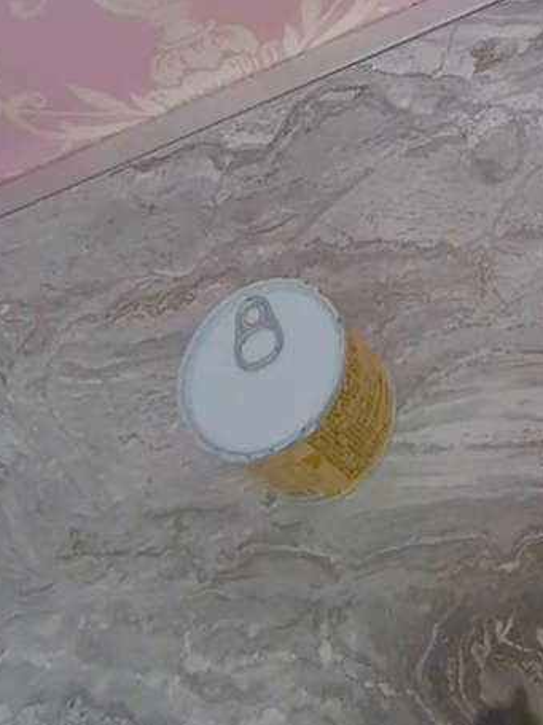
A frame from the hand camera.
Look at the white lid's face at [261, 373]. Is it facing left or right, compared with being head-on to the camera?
Left

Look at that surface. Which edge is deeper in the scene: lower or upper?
Upper

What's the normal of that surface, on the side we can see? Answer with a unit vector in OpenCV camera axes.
(-0.43, -0.39, -0.81)

